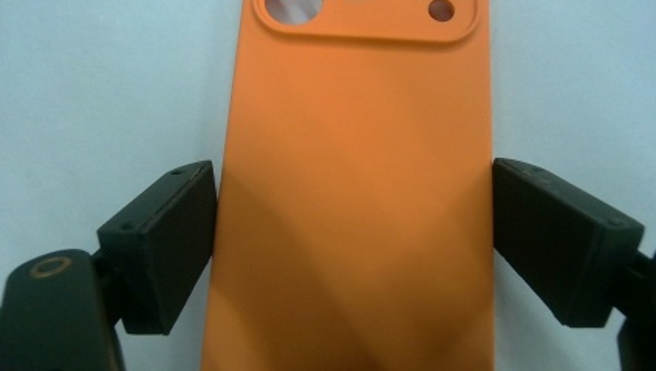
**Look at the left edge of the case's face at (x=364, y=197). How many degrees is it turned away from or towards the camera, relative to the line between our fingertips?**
Away by 1 degree

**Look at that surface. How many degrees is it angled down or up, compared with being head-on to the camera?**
Up by 7 degrees

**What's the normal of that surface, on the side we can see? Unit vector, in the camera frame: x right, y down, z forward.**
(-0.02, -0.15, -0.99)

